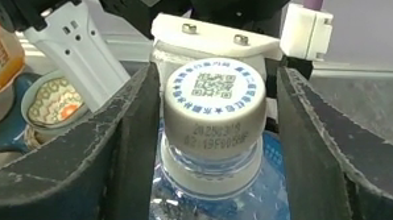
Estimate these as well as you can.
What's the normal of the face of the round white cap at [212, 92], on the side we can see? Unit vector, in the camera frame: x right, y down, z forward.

[-0.06, -0.67, -0.74]

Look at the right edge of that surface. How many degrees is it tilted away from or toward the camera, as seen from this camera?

3° toward the camera

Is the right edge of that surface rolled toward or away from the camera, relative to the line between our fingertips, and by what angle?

1° toward the camera

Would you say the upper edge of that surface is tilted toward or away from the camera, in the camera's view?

Away from the camera

